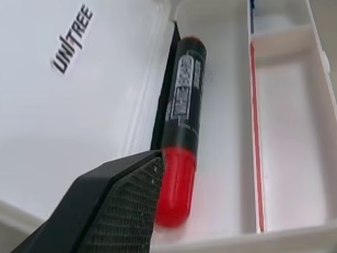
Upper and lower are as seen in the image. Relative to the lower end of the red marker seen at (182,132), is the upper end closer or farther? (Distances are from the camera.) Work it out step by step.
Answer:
Ends: upper (191,37); lower (174,227)
Axis, lower to upper (right, down, forward): (0.09, -0.71, 0.69)
Result: farther
